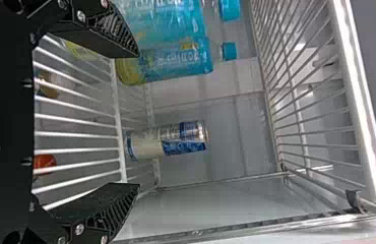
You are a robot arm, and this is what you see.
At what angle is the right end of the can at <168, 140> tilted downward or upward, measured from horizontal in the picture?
10 degrees upward
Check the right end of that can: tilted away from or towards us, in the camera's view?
towards us
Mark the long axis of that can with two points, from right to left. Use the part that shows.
<207, 133> and <124, 148>
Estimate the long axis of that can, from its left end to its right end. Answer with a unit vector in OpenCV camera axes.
x=0.97, y=-0.18, z=-0.14
